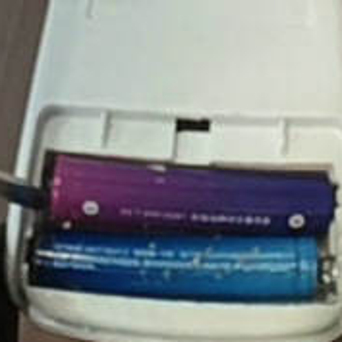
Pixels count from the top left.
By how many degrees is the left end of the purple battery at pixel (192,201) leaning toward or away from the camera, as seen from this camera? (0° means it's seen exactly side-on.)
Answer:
1° away
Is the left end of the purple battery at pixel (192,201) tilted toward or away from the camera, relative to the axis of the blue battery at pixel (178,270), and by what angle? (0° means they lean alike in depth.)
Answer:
1° away
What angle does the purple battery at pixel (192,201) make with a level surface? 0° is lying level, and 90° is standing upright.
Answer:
48°
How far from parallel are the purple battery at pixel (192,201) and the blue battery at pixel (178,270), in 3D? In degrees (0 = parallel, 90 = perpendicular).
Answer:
3°
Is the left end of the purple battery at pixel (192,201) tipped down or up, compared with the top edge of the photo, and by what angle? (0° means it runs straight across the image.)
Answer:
5° up
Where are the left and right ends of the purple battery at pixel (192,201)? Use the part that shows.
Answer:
(50,185) and (334,208)
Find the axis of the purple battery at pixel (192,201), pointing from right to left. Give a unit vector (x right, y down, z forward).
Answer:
[-0.99, -0.09, 0.05]
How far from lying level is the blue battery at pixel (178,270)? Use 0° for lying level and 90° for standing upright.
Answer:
48°
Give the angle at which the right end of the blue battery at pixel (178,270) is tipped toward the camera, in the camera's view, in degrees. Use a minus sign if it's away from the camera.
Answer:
1
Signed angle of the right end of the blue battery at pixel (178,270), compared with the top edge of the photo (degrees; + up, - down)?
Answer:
-2
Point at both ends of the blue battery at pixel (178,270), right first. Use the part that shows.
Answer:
(325,270) and (31,258)
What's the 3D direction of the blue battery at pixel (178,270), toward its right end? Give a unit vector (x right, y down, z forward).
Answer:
[1.00, 0.04, -0.04]
